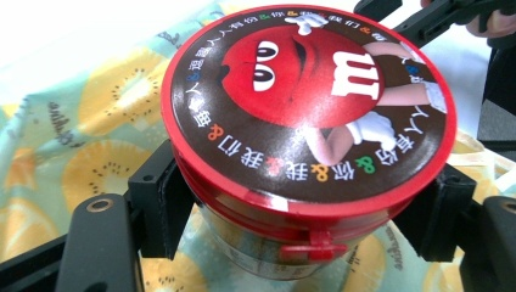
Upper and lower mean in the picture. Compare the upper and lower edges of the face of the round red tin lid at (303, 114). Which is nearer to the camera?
the lower edge
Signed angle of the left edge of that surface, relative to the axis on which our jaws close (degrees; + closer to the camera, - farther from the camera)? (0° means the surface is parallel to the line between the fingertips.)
1
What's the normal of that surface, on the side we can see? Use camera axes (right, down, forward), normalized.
[0.03, -0.52, -0.85]
